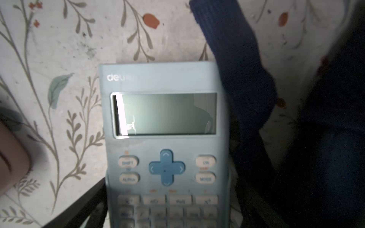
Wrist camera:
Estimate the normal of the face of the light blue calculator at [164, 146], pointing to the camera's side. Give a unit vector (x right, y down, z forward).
x=0.02, y=0.15, z=-0.99
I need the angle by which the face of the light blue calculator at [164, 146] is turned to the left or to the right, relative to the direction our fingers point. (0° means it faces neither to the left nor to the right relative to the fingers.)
Left by 2°
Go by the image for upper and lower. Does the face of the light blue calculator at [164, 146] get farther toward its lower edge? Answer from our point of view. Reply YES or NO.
YES
